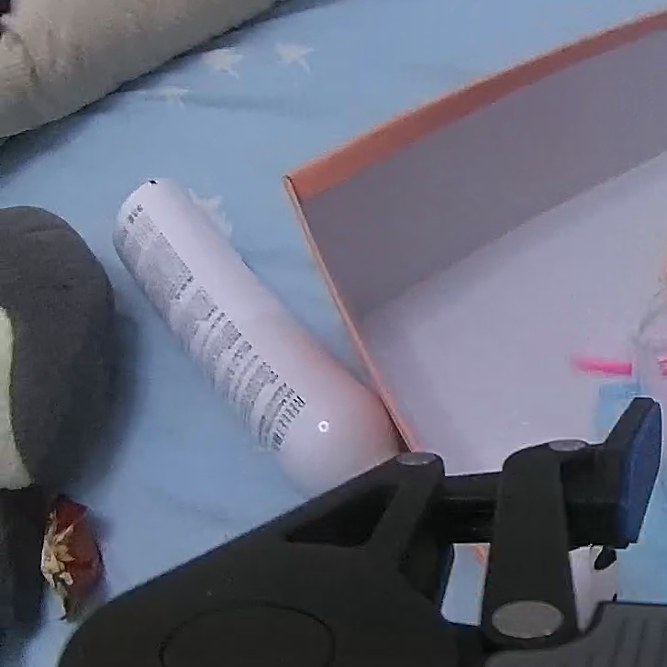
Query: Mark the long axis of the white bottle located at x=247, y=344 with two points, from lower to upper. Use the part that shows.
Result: x=377, y=486 and x=136, y=188
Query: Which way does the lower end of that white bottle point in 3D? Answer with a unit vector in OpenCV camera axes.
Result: (0.63, 0.62, -0.47)
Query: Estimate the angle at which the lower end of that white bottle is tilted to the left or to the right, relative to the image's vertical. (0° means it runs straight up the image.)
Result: 39° to the right
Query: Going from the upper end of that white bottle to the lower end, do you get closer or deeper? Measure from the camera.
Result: closer
